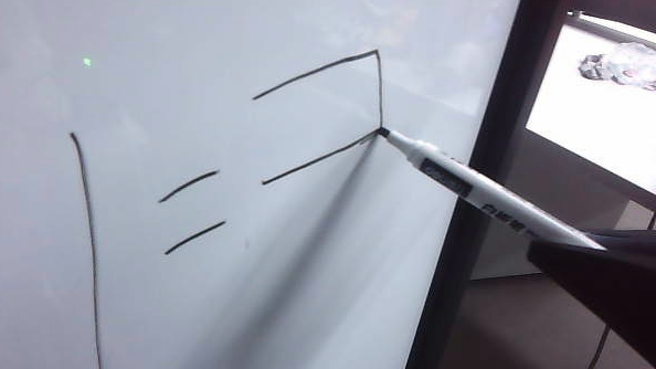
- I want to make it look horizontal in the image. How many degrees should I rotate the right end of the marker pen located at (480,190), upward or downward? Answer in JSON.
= {"turn": "up", "degrees": 31}
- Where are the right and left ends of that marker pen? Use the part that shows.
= (596,258) and (378,130)
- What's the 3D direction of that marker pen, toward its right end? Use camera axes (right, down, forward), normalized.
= x=0.80, y=0.52, z=-0.30
